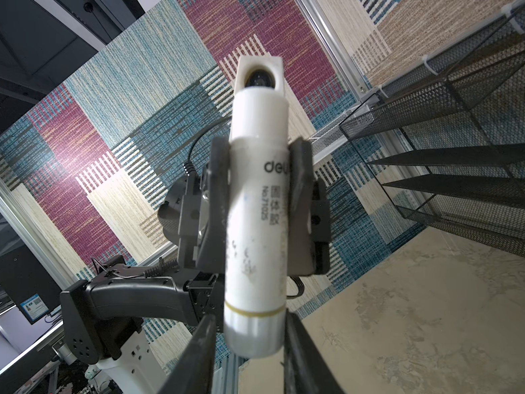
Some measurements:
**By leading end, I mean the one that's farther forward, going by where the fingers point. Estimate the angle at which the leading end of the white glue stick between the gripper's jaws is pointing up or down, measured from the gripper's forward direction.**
Up by 64°

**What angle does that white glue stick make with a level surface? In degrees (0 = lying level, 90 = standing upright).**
53°

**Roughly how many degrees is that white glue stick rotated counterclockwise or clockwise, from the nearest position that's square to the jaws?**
Clockwise by 1°

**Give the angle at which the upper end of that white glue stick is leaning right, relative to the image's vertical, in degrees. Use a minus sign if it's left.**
1

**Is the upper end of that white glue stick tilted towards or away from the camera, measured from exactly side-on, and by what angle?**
Towards by 3°

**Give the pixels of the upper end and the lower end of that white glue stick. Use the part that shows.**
<259, 56> and <255, 358>

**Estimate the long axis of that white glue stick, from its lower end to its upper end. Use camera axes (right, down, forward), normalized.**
[0.01, -1.00, -0.01]

